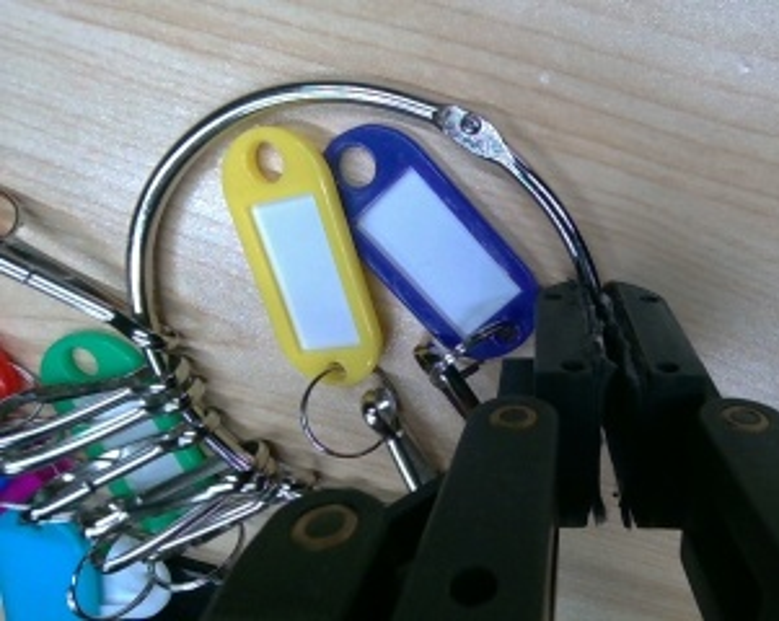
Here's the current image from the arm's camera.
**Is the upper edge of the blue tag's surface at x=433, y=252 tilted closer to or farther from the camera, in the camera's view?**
Closer.

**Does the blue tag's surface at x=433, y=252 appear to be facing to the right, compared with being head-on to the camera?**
No.

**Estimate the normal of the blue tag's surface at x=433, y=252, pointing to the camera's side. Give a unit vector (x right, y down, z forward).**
[-0.27, 0.36, -0.89]

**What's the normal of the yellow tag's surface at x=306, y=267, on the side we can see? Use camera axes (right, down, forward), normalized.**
[-0.26, 0.34, -0.90]

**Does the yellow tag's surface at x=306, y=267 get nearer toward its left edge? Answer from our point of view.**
No.

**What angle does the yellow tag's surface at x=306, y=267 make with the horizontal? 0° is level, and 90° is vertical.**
1 deg.

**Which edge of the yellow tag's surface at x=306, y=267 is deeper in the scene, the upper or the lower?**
Lower.

